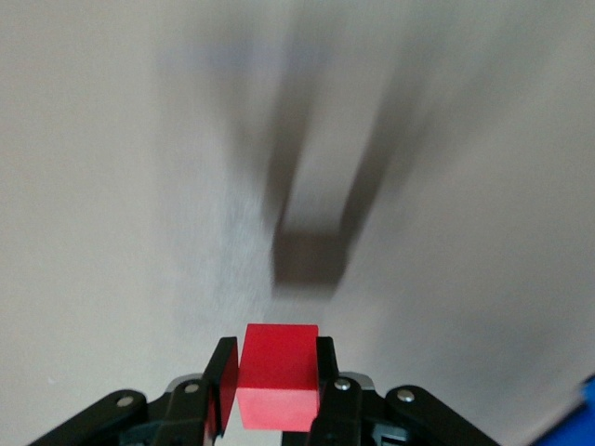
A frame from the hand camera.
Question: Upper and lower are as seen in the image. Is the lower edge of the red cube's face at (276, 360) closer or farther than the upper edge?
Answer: closer

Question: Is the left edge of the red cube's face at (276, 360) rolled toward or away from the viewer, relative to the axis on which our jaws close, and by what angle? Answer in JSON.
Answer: {"direction": "away", "degrees": 3}

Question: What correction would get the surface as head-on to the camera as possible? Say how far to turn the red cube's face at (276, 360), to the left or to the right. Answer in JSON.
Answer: {"turn": "right", "degrees": 7}

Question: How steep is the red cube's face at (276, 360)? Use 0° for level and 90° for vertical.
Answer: 88°

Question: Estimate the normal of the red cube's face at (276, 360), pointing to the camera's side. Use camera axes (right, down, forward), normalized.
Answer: [-0.06, -0.87, -0.48]

